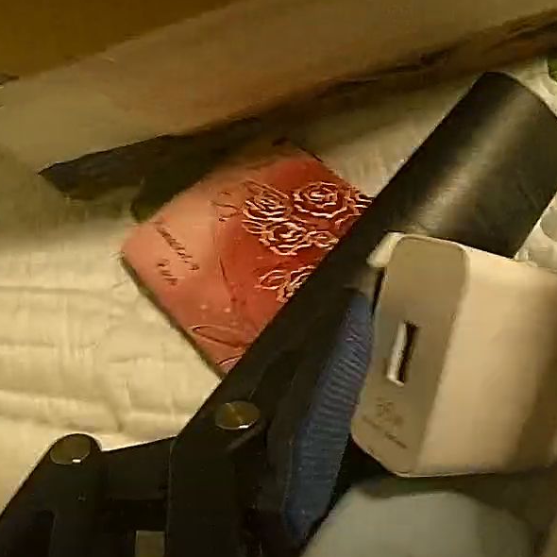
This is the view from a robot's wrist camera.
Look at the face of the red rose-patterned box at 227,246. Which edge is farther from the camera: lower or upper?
the upper edge
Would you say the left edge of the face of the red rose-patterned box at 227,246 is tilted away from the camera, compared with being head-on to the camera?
yes
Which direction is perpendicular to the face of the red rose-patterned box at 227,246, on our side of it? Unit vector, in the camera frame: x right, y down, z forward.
[-0.29, -0.46, -0.84]
